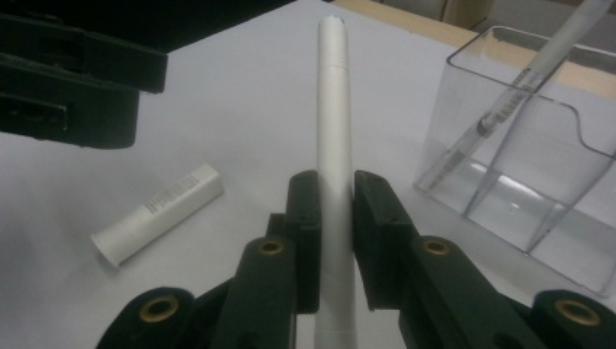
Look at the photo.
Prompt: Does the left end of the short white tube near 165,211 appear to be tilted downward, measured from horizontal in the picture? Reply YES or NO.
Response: YES

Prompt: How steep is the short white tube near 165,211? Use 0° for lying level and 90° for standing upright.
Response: 1°

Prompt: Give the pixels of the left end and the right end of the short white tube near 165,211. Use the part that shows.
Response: 102,254 and 218,174

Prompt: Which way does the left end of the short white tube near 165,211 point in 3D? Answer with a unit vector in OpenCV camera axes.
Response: [-0.69, 0.56, -0.47]

